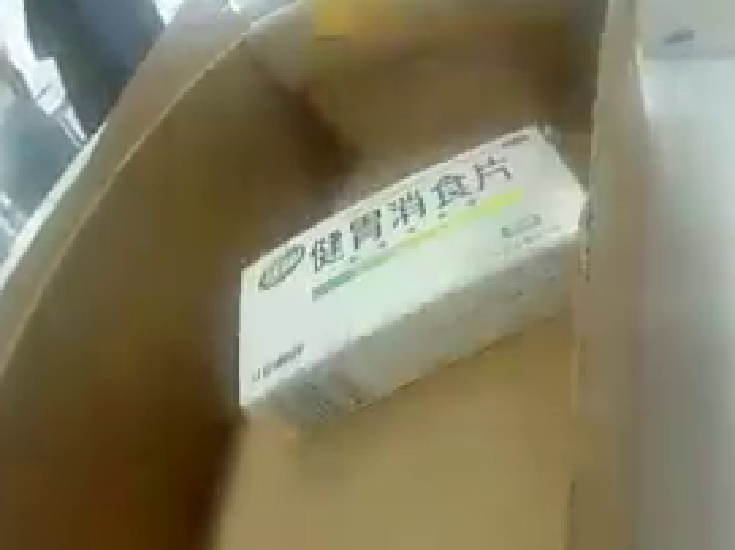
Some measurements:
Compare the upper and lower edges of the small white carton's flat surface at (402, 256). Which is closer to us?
Lower

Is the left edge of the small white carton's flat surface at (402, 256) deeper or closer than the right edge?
Deeper

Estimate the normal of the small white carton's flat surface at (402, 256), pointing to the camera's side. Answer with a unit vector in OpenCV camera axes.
(-0.45, -0.63, -0.63)

